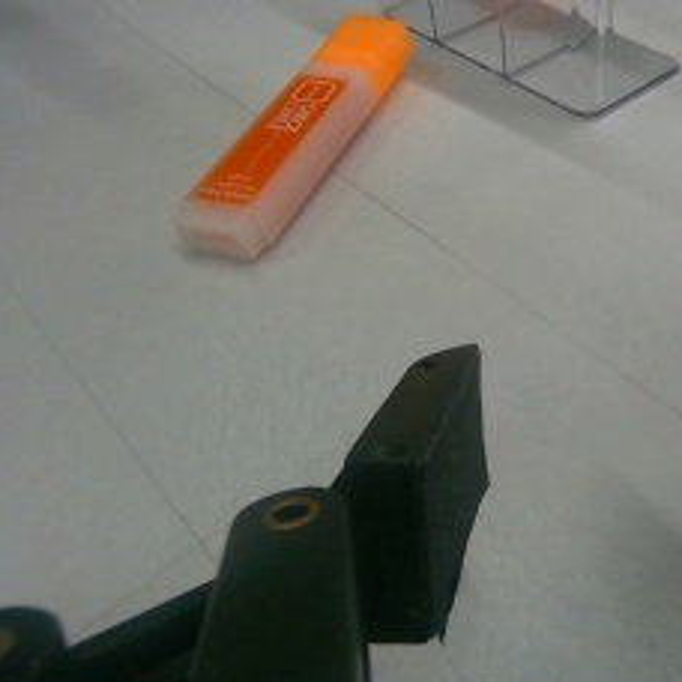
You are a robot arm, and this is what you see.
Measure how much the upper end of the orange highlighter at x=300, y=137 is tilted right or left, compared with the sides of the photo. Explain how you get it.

Ends: upper x=397, y=20; lower x=203, y=254
Result: 40 deg right.

